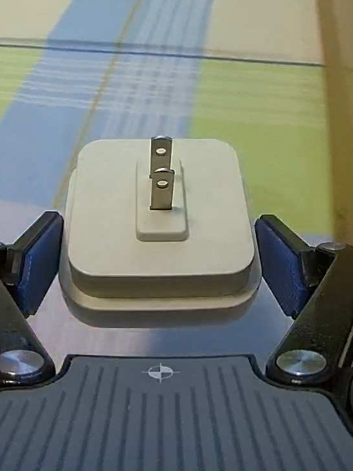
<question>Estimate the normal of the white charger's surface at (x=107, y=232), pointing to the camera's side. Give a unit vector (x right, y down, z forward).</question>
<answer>(0.05, -0.55, -0.84)</answer>
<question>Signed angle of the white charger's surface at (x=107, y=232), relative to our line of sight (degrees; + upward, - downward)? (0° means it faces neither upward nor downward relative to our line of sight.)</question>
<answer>33</answer>
